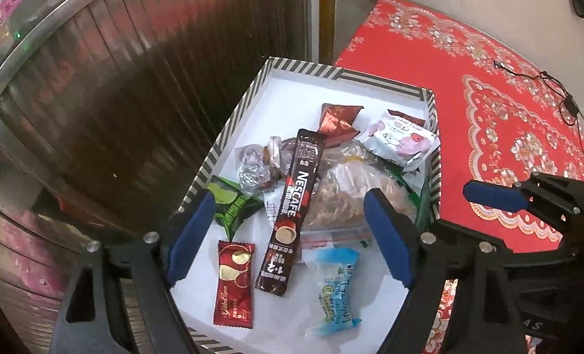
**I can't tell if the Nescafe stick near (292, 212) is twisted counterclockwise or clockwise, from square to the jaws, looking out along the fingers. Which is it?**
clockwise

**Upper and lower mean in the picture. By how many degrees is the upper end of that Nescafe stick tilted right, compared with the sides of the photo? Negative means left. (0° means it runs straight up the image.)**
16

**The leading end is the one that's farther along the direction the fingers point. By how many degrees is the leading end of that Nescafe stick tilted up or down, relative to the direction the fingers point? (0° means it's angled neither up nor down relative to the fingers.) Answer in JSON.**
{"direction": "up", "degrees": 57}

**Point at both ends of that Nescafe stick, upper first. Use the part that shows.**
(314, 130) and (267, 293)

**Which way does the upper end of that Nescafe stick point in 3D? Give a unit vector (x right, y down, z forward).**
x=0.27, y=-0.96, z=0.11

